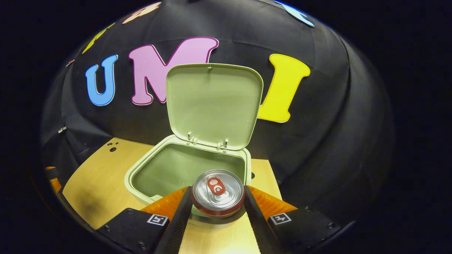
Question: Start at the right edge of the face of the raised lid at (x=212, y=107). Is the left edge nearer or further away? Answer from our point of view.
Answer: further away

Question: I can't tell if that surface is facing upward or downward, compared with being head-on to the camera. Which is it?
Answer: down

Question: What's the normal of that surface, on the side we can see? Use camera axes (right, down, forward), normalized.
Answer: x=-0.19, y=0.44, z=-0.88

